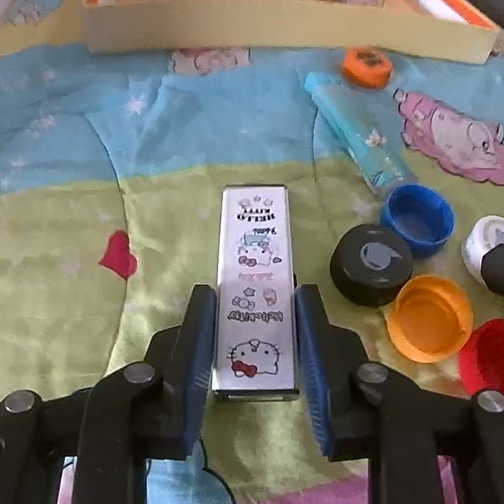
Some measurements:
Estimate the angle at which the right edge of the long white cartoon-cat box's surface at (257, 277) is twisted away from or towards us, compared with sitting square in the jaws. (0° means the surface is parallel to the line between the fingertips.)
0 degrees
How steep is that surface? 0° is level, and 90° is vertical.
6 degrees
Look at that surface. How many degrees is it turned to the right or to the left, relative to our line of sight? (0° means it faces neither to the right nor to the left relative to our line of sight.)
right by 1 degree
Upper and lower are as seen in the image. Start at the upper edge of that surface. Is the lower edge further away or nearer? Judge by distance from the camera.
nearer
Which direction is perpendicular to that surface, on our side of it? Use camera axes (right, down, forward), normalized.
[0.00, -0.49, -0.87]
